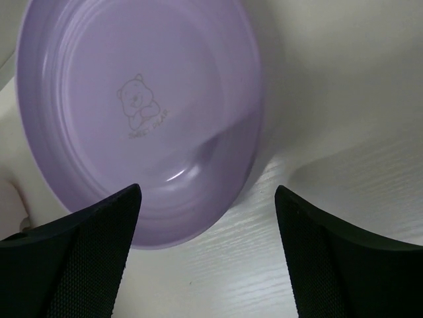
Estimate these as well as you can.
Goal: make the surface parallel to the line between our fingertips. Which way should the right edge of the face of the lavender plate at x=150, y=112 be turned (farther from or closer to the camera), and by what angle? Turn it 23 degrees farther from the camera
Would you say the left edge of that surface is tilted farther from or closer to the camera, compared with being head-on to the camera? Farther from the camera
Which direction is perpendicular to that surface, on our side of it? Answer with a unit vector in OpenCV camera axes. [-0.41, 0.17, -0.89]
